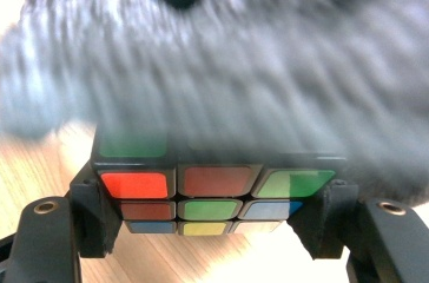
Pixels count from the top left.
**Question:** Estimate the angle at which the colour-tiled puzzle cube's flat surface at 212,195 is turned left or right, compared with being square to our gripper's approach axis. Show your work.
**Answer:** Normal (right, down, forward): (0.09, 0.77, -0.64)
Fingers: (-0.13, -0.31, 0.94)
Result: 1° right

